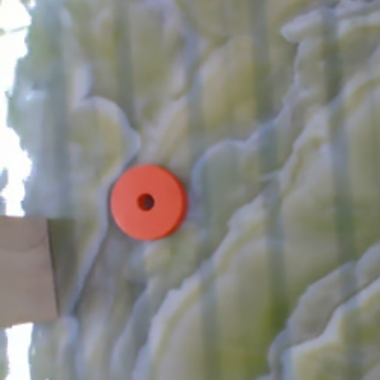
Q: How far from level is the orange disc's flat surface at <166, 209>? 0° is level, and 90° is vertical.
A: 2 degrees
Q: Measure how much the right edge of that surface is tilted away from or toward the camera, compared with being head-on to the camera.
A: toward the camera by 28 degrees
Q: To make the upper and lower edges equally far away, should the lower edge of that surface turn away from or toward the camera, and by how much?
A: turn it away from the camera by 5 degrees
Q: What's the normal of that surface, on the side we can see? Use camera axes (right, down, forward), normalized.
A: x=-0.44, y=-0.11, z=-0.89
